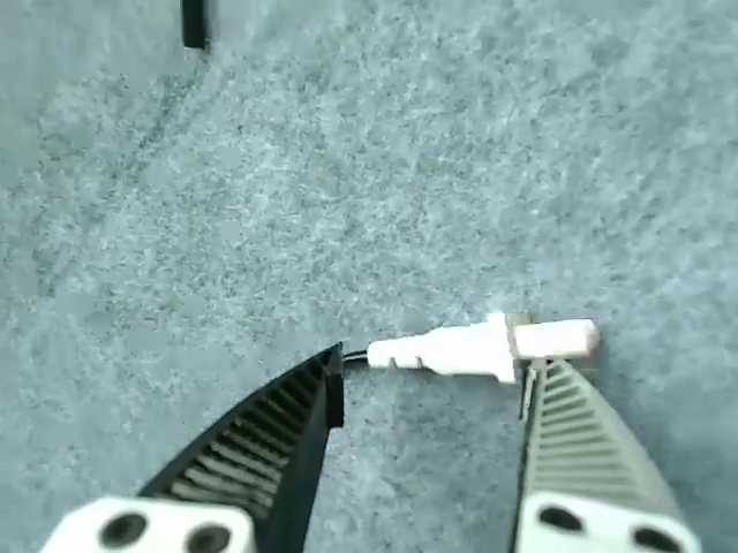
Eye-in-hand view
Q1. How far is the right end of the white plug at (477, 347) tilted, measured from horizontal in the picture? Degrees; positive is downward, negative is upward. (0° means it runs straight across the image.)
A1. -5

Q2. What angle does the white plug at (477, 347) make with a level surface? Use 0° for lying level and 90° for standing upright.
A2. 1°

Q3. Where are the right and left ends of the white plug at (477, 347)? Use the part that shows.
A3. (598, 336) and (367, 358)

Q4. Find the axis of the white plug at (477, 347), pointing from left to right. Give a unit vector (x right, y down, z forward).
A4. [0.94, -0.14, -0.31]

